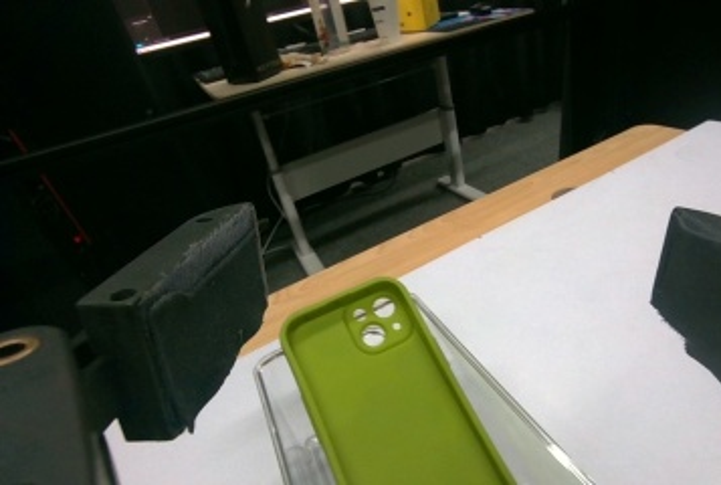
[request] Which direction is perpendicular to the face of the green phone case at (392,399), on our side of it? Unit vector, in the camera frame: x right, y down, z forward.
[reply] x=-0.06, y=-0.52, z=-0.85
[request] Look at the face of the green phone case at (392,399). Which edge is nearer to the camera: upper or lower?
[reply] lower
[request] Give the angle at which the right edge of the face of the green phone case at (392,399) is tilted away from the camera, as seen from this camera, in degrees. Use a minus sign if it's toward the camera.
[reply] 0
